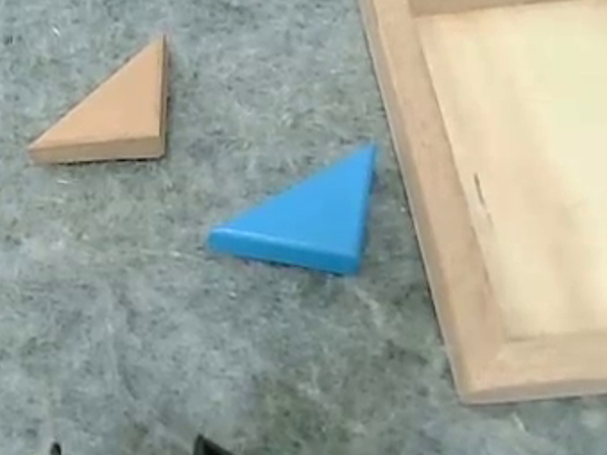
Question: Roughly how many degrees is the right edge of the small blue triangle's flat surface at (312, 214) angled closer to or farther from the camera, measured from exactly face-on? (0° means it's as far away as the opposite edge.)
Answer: 6 degrees farther from the camera.

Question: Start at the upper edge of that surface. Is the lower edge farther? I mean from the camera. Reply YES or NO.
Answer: NO

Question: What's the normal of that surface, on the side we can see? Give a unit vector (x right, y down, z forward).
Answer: x=0.07, y=-0.55, z=-0.83

